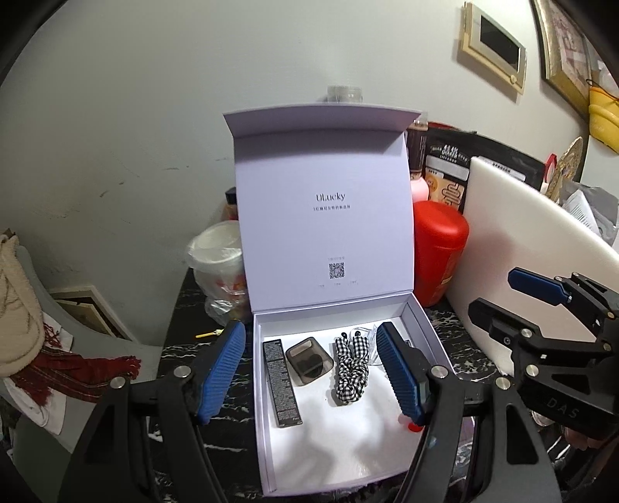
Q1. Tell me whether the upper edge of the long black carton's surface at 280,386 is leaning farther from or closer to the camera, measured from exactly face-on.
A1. Farther from the camera

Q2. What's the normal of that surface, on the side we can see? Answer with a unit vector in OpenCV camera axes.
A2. (0.00, -0.79, -0.61)

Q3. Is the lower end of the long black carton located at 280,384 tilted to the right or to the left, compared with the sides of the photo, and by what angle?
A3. To the right by 14 degrees

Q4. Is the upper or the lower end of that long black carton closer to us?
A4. The lower end

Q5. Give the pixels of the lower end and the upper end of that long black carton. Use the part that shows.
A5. 290,426 and 270,340

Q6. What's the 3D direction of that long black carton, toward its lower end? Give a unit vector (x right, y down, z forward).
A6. (0.27, 0.58, -0.77)

